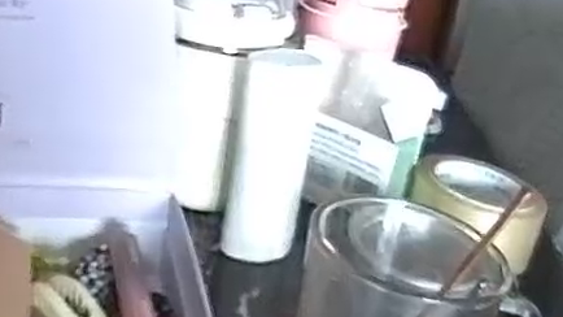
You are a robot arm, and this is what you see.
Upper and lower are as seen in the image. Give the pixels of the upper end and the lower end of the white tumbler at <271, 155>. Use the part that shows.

<290, 48> and <251, 262>

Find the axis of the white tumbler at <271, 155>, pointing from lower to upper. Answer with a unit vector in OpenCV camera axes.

[0.18, -0.91, -0.38]

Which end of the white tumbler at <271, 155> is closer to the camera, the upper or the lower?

Upper.

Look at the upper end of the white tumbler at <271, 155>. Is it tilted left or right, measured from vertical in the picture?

Right.

